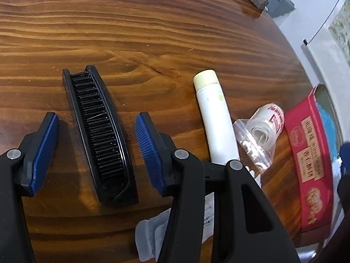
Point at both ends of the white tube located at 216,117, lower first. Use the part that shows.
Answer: 226,164 and 202,71
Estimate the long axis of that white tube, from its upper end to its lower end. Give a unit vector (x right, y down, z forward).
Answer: x=0.22, y=0.97, z=-0.11
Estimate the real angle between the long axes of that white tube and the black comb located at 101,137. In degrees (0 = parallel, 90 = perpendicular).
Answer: 12°
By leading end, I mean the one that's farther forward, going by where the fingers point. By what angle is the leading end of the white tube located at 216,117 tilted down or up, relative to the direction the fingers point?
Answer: up by 45°
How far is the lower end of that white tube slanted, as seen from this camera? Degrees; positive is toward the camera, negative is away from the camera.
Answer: 7
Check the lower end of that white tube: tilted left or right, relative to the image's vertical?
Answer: right
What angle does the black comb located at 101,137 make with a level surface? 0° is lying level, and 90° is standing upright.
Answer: 2°
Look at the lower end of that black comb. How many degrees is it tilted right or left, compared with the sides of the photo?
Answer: right by 18°
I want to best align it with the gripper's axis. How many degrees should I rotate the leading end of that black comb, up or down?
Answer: turn it down by 43°
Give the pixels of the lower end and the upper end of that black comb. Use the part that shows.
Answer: 125,207 and 78,65
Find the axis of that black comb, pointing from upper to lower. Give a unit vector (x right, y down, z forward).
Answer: x=0.41, y=0.91, z=-0.06
